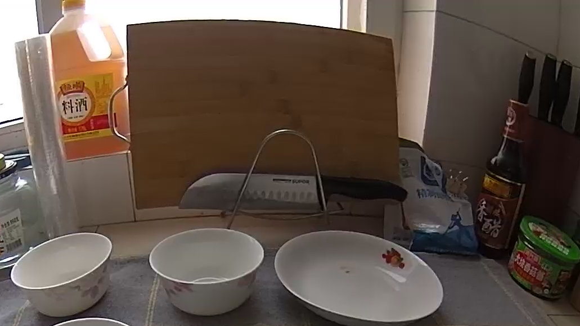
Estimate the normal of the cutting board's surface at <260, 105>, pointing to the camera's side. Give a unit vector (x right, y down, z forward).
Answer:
(0.28, -0.03, -0.96)
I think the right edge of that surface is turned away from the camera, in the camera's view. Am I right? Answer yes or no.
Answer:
yes
